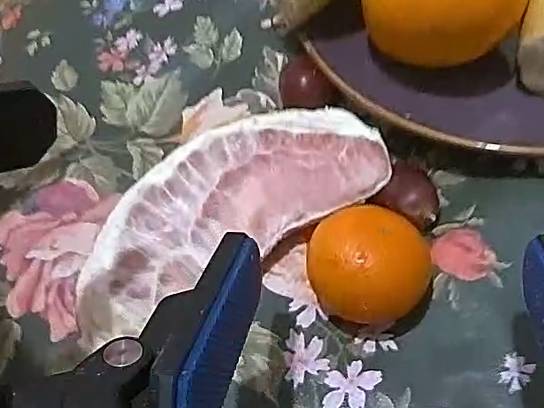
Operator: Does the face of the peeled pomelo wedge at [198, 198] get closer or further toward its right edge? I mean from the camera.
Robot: Closer
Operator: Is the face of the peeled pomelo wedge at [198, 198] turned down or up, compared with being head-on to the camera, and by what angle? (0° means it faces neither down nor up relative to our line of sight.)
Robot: 28° up
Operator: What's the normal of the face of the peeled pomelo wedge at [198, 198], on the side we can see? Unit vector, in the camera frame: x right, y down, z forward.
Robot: (-0.07, -0.45, -0.89)
